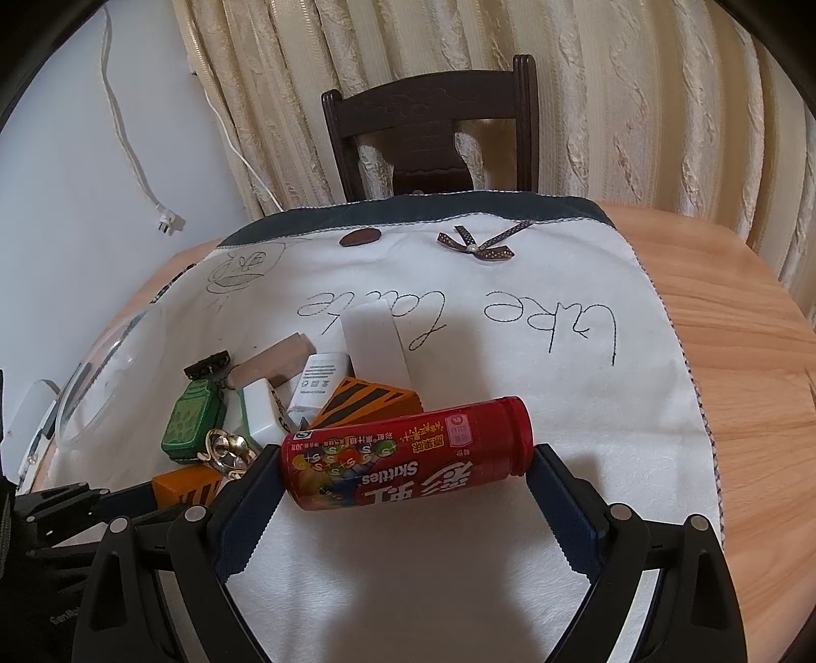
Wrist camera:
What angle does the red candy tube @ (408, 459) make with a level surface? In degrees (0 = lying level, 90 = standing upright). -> 6°.
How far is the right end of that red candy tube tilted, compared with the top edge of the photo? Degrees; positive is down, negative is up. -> -11
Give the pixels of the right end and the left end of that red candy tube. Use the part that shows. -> (532, 430) and (283, 477)
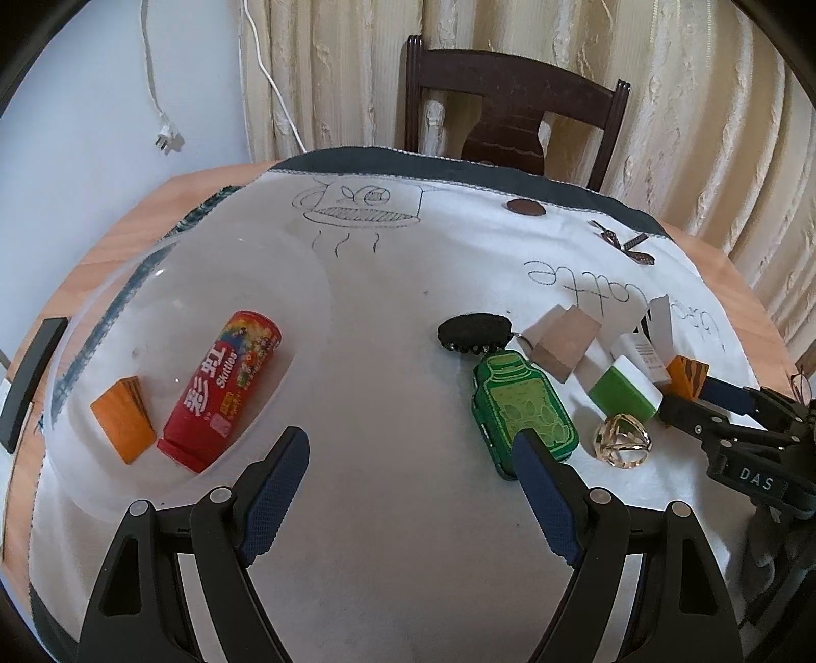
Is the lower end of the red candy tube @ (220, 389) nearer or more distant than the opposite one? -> Nearer.
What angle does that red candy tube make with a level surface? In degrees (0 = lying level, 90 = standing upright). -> 1°.
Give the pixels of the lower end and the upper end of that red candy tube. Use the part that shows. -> (182, 466) and (265, 315)
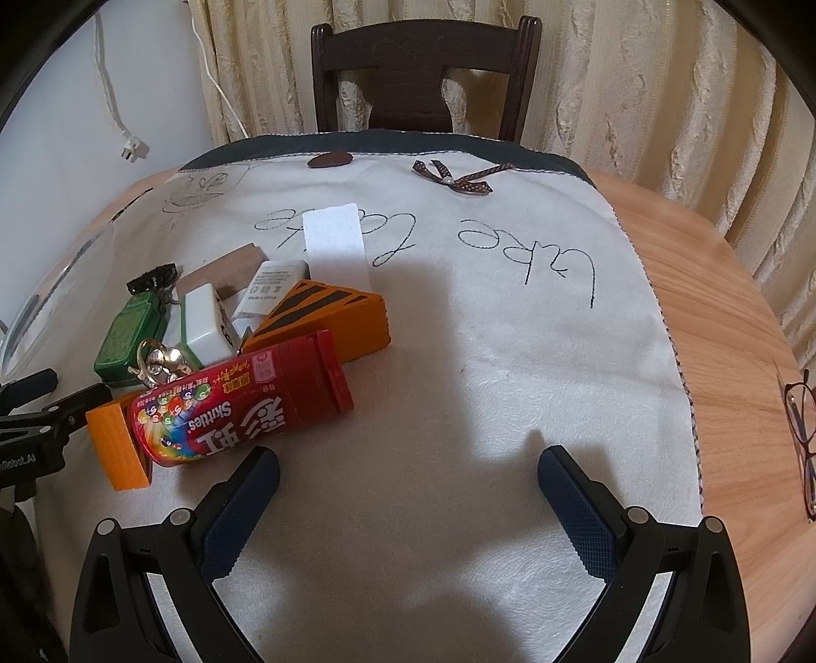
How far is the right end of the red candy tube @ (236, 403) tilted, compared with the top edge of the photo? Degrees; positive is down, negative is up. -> -20
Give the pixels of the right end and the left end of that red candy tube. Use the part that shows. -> (341, 366) and (135, 441)
